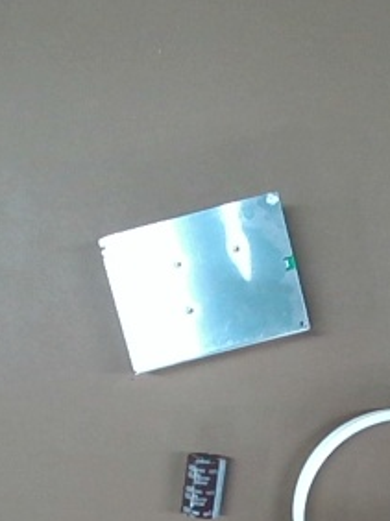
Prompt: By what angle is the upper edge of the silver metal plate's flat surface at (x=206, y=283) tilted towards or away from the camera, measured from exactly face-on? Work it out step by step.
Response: Normal (right, down, forward): [-0.05, -0.08, -1.00]
Result: Away by 3°.

